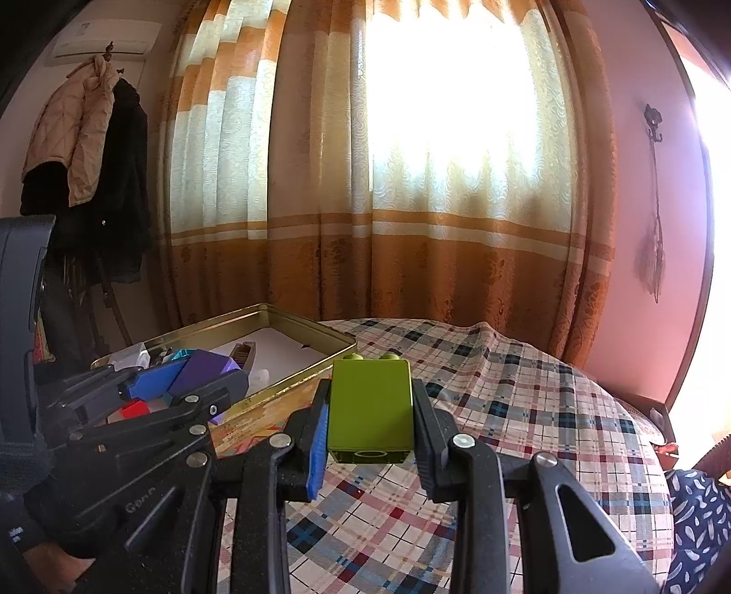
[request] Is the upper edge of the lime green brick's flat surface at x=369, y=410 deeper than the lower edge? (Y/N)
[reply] Y
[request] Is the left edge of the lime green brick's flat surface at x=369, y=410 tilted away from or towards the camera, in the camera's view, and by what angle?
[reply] 2 degrees away
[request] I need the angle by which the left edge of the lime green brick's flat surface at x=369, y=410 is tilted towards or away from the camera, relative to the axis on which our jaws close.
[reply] 3 degrees away
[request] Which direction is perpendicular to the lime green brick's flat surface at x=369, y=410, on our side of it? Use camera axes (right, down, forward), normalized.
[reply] x=-0.05, y=-0.65, z=-0.76
